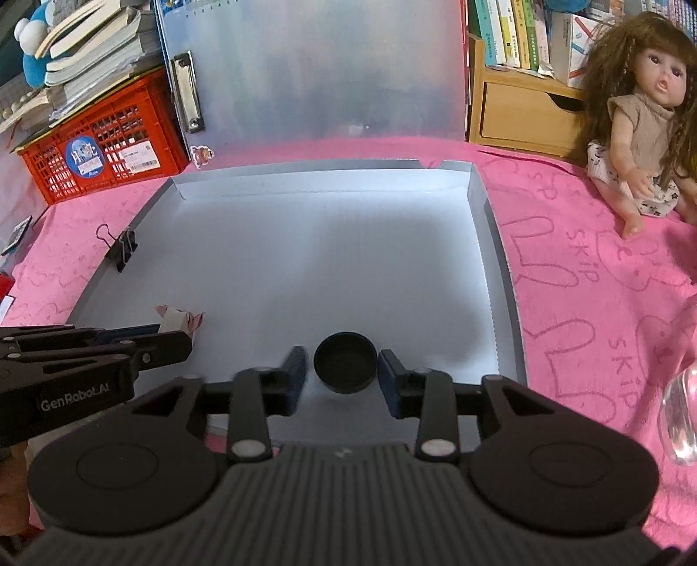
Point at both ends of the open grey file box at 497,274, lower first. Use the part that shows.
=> 513,386 and 468,164
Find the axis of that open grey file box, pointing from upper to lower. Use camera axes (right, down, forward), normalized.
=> [-0.13, 0.78, -0.61]
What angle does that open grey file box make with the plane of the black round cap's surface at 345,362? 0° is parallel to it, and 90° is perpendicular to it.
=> 40 degrees
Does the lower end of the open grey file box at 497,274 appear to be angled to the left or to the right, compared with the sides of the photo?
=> to the right
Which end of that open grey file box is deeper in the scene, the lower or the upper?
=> the upper end
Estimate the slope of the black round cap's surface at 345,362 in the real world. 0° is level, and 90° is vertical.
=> 41 degrees
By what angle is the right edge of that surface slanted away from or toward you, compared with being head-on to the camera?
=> 2 degrees toward me
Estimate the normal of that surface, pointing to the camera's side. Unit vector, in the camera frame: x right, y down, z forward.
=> [-0.02, 0.05, -1.00]
